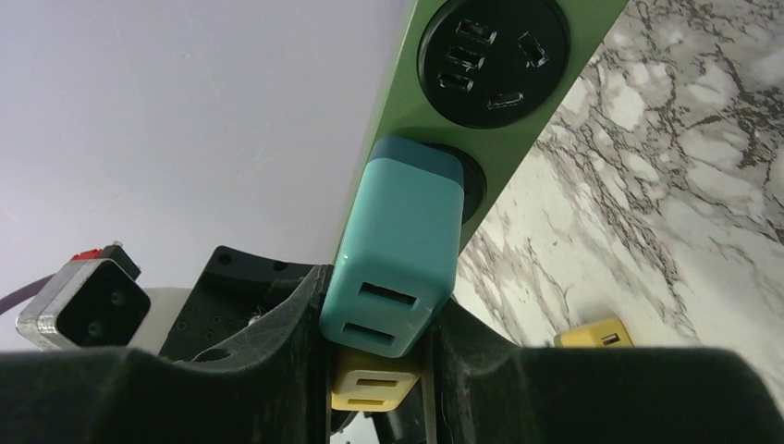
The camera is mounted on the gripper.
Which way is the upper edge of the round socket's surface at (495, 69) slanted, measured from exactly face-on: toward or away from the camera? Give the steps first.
Normal (right, down, forward): [-0.07, 0.66, -0.75]
Result: Toward
